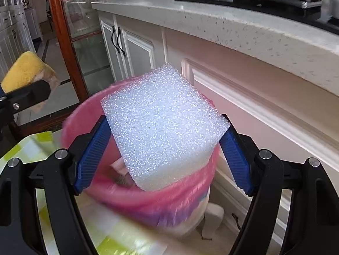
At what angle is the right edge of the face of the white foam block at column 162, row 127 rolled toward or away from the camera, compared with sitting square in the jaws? 12° toward the camera
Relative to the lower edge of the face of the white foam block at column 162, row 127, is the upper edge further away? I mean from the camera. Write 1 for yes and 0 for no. 1
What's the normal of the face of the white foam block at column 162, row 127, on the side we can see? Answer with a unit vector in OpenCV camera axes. (-0.18, -0.45, -0.87)
